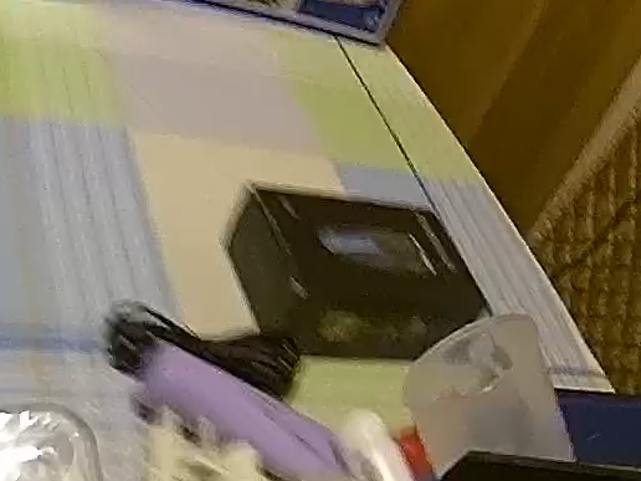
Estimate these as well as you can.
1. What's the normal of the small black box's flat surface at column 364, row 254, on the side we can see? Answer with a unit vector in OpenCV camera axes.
x=0.44, y=-0.70, z=-0.56
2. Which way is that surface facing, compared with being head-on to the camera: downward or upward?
up
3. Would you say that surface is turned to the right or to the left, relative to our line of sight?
right
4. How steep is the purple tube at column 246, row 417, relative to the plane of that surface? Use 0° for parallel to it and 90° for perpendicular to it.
8°
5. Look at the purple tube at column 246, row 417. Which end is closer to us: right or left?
left
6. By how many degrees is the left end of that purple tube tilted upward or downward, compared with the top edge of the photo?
30° up
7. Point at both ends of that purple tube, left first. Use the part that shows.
column 146, row 360 and column 345, row 475
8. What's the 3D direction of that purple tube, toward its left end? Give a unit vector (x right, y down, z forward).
x=-0.82, y=-0.50, z=-0.27
